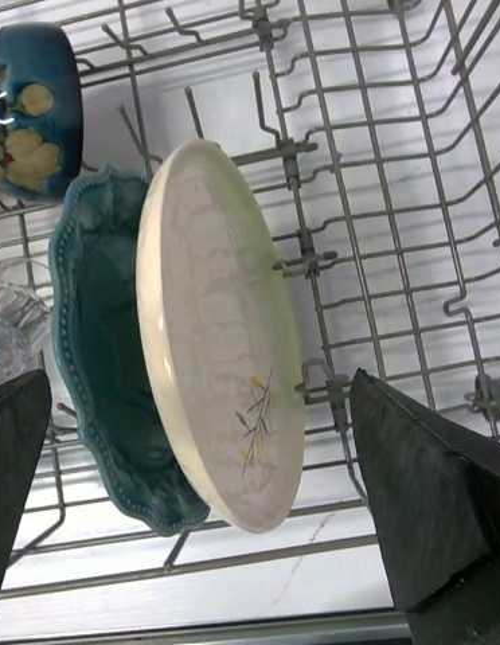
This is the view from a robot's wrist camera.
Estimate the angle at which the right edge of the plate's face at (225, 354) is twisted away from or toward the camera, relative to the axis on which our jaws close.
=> 63 degrees away from the camera
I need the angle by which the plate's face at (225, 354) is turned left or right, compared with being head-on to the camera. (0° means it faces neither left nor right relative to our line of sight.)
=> 64 degrees right
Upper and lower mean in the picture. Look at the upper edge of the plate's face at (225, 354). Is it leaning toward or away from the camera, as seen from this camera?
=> Away from the camera
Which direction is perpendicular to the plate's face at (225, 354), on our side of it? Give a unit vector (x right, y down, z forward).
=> [0.91, -0.19, -0.37]
